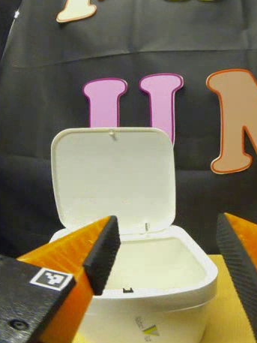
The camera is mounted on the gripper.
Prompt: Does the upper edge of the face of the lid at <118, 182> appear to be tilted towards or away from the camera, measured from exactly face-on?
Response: towards the camera

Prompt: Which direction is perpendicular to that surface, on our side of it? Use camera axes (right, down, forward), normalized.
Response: x=0.06, y=0.26, z=-0.96

